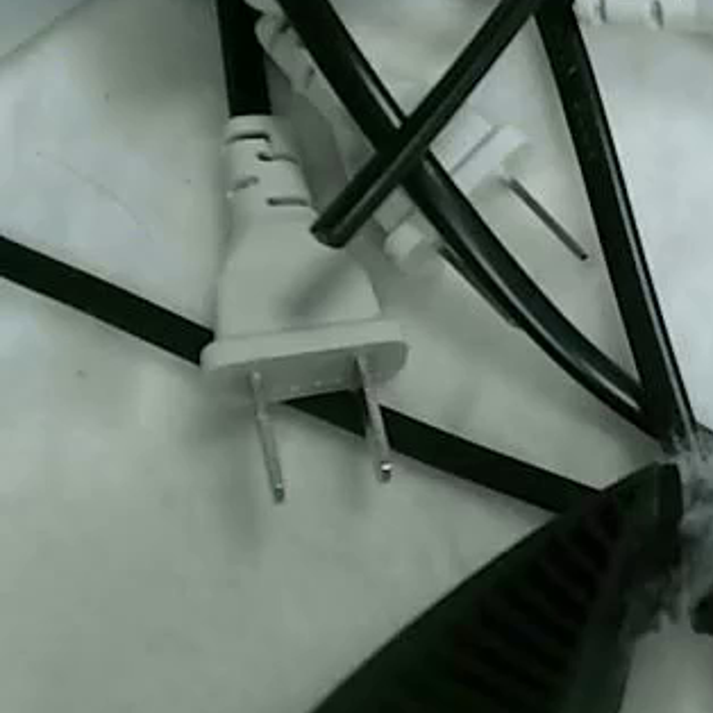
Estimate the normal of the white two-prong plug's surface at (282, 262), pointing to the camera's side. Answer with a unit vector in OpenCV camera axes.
[-0.12, -0.41, -0.91]
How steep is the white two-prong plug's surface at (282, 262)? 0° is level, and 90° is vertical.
22°
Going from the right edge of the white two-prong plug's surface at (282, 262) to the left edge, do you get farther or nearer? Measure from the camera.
farther
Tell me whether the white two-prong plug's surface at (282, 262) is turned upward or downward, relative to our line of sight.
up
